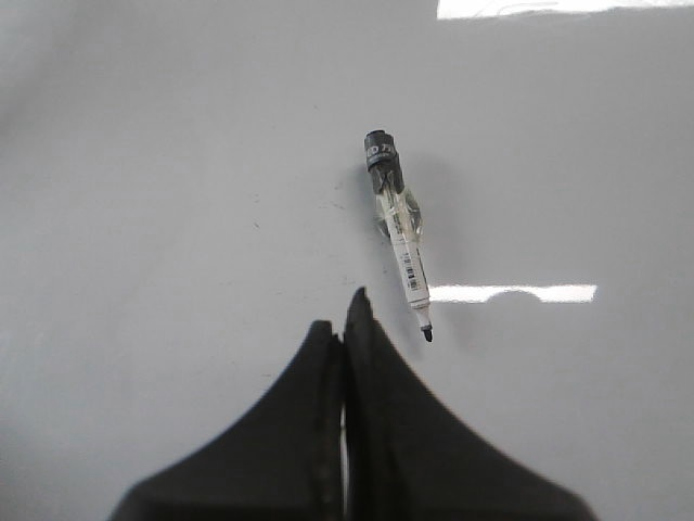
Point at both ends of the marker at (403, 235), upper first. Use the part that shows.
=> (376, 130) and (429, 341)
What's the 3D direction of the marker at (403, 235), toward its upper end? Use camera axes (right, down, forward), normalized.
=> [-0.23, -0.97, 0.07]
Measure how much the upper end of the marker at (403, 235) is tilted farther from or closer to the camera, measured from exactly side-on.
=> farther by 5 degrees
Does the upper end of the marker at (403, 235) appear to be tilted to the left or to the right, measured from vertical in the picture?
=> left
